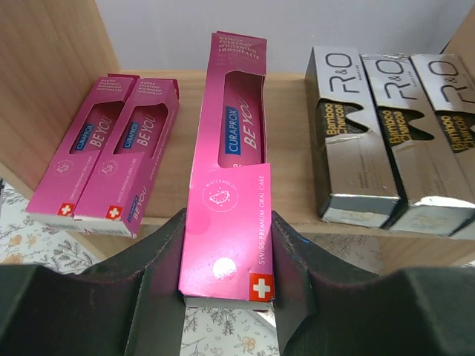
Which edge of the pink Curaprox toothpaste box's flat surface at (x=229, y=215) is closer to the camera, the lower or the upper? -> Lower.
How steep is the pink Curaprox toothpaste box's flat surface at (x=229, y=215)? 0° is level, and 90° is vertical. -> 8 deg.
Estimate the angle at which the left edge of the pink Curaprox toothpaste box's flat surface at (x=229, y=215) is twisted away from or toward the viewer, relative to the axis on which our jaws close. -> 4 deg toward.
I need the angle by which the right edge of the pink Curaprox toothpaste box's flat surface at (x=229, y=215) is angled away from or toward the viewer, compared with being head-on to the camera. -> 4 deg away.
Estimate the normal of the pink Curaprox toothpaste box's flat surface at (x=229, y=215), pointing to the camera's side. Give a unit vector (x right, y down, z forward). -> [0.08, -0.50, -0.86]
